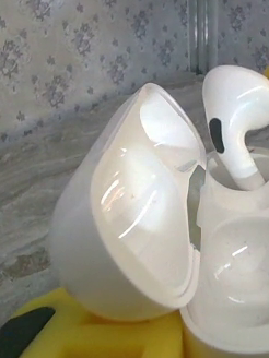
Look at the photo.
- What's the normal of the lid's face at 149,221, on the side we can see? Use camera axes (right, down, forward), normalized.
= (0.61, -0.47, -0.64)
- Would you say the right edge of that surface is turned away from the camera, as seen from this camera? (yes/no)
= Yes
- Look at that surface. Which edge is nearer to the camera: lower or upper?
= The lower edge
